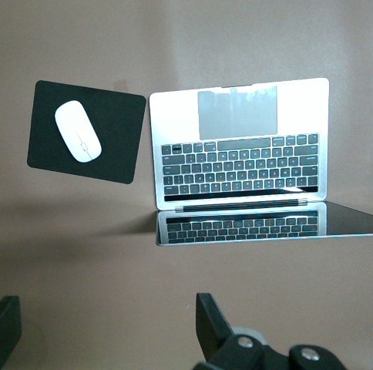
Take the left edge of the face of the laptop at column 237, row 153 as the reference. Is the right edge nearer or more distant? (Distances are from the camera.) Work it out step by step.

Normal (right, down, forward): (0.10, 0.14, -0.99)
Result: more distant

